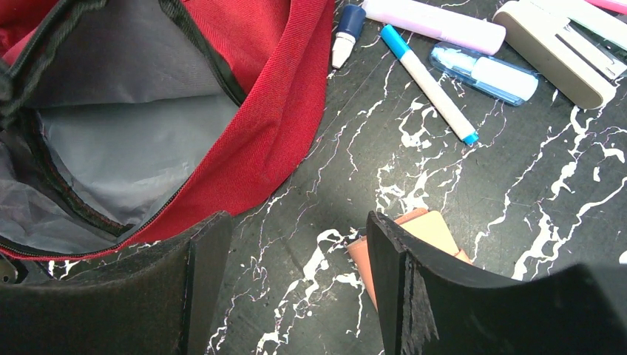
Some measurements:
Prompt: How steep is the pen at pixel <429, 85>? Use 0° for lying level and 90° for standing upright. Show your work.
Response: Ends: upper <383, 27>; lower <474, 142>
Axis, lower to upper (right, down, forward): (-0.55, -0.82, 0.17)
Up: (-0.16, -0.09, -0.98)
Result: 0 degrees

